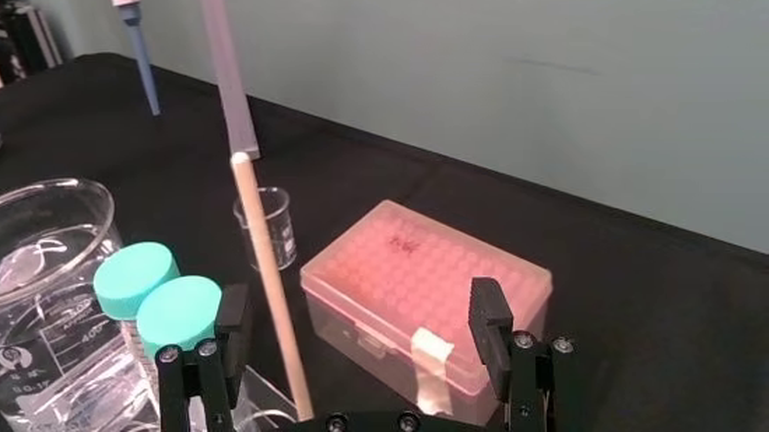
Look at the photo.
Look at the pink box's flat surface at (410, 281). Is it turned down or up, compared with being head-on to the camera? up
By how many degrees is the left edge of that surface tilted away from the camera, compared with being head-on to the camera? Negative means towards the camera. 2
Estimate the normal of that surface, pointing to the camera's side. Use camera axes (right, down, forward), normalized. (-0.05, -0.77, -0.64)
